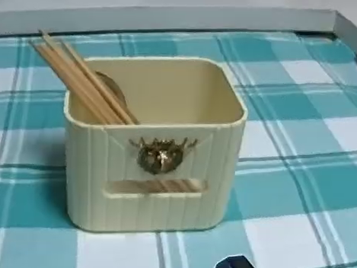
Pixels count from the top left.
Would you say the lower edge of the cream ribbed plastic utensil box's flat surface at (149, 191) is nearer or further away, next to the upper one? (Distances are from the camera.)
further away
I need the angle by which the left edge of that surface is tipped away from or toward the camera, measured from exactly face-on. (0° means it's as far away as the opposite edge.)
toward by 8°
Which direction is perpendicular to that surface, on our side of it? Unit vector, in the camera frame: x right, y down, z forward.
[0.16, 0.58, -0.80]
